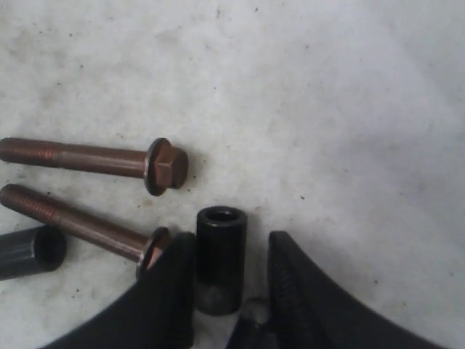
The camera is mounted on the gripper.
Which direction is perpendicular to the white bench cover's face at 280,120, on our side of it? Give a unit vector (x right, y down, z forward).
x=-0.16, y=0.20, z=-0.97
